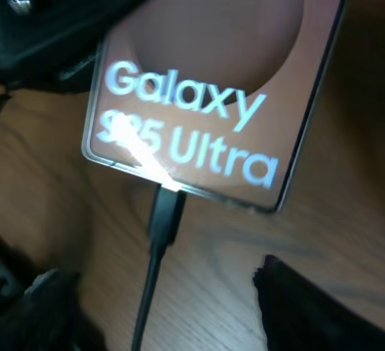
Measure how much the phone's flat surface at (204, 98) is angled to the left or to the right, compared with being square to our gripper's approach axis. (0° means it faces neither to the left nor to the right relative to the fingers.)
18° left

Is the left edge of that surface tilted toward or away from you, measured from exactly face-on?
away

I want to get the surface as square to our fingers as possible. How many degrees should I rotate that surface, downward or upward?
turn it 16° down

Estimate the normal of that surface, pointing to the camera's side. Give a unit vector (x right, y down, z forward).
x=-0.19, y=0.15, z=-0.97

